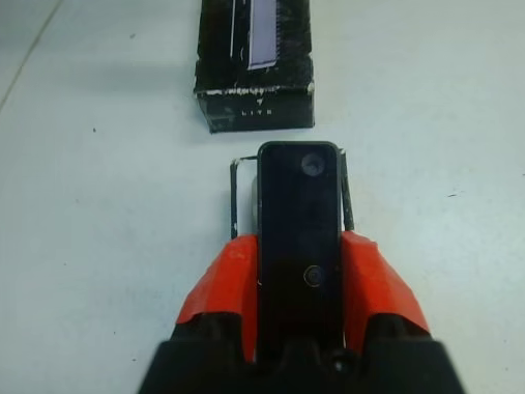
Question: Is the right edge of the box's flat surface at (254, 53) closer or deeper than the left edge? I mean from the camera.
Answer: Closer

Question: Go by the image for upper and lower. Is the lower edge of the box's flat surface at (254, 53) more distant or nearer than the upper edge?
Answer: Nearer

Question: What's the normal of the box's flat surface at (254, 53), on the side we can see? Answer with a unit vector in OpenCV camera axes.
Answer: [-0.14, -0.45, -0.88]

